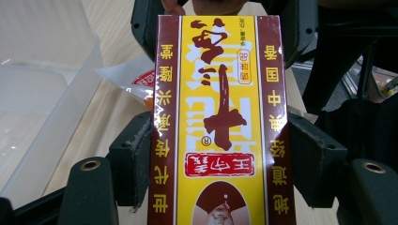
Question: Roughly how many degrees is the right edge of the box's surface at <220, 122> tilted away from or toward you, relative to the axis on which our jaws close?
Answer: 0°

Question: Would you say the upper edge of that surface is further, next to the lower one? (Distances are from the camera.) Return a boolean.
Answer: True

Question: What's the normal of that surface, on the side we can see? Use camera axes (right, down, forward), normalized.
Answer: x=-0.01, y=-0.22, z=-0.98

